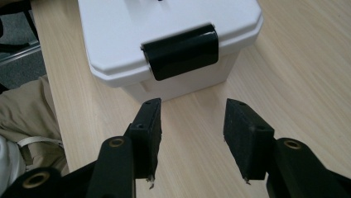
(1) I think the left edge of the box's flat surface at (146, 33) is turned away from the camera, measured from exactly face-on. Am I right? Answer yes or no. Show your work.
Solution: Normal (right, down, forward): [-0.09, -0.33, -0.94]
Result: yes
